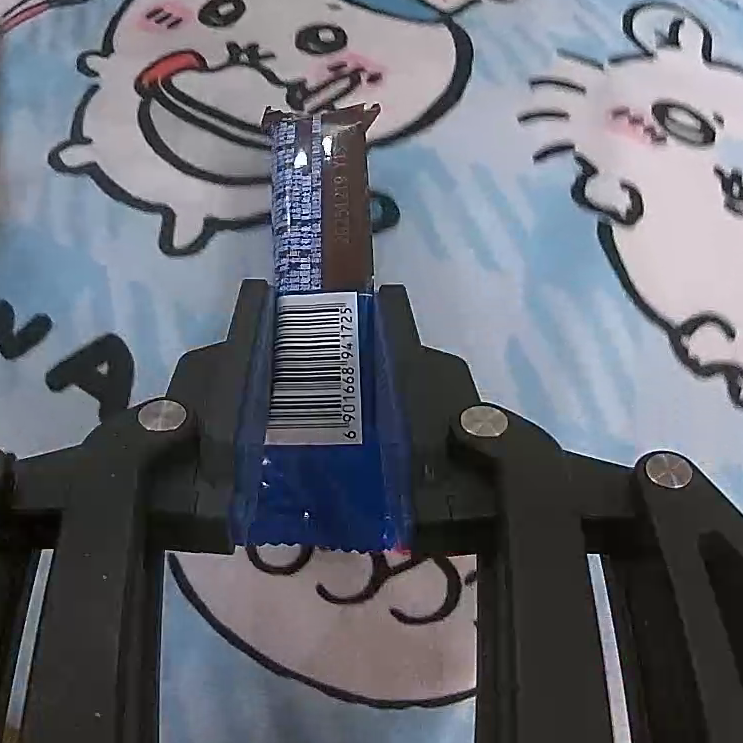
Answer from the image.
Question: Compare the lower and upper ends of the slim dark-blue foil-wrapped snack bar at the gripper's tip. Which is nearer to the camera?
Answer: The lower end.

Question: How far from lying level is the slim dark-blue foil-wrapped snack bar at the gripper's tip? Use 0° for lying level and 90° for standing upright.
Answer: 0 degrees.

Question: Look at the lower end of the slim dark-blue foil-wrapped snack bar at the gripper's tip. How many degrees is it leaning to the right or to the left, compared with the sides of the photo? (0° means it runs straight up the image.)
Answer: 0 degrees.

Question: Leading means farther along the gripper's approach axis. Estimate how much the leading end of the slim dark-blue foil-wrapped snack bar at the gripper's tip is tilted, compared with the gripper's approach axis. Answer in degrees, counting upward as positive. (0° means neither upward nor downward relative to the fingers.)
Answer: 33

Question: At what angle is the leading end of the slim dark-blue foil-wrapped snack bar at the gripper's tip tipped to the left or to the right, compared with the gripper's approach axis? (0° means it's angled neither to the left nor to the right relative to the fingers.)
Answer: 0 degrees.

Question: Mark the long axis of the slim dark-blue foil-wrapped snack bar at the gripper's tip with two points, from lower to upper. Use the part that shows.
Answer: 322,552 and 321,108

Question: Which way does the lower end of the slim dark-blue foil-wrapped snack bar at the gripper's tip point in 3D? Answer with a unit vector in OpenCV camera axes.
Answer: [0.05, 0.93, -0.36]

